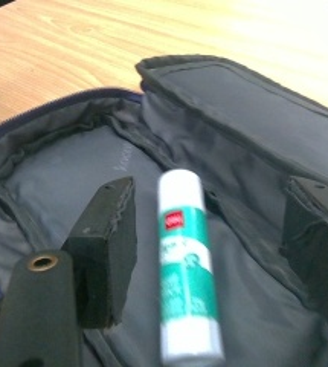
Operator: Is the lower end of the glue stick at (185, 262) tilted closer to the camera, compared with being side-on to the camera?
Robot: Yep
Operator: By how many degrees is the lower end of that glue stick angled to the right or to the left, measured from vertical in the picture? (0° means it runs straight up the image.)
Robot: 5° to the right
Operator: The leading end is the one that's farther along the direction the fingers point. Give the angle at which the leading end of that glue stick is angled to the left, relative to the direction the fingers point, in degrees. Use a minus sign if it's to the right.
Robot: 5
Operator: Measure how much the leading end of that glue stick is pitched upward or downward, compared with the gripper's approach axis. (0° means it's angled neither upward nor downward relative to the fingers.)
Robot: 33° upward
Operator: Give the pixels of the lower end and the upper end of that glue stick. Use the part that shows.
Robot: (194, 366) and (176, 170)
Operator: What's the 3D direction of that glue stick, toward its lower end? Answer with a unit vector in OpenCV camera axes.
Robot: x=0.04, y=0.76, z=-0.65
